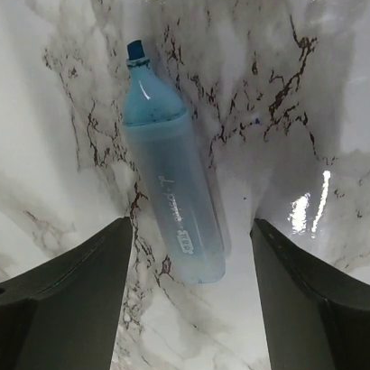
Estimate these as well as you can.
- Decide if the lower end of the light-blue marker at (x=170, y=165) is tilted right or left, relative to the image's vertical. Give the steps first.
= Ends: lower (x=206, y=284); upper (x=133, y=41)
Result: right
